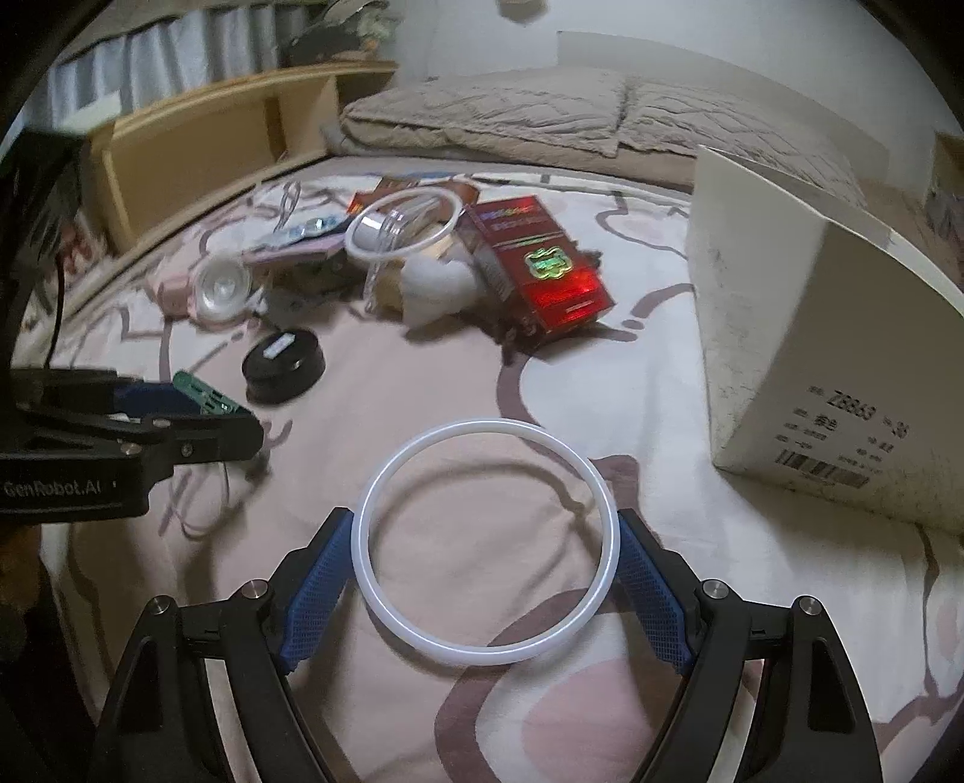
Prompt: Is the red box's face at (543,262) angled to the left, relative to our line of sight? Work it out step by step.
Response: Normal (right, down, forward): (0.30, -0.30, -0.90)
Result: No

